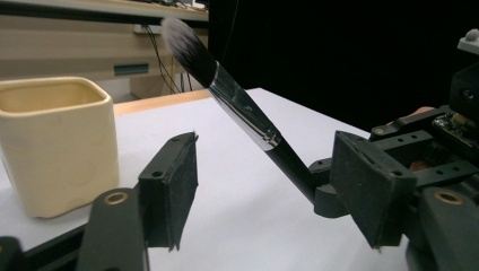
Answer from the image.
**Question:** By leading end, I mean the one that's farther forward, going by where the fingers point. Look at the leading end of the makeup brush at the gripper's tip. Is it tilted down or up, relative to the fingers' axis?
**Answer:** Down.

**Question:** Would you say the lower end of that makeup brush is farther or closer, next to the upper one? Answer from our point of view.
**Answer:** Farther.

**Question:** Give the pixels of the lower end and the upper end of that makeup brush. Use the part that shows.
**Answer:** (x=320, y=198) and (x=162, y=20)

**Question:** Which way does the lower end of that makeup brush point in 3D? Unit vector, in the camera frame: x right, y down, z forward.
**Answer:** (0.58, 0.59, 0.56)

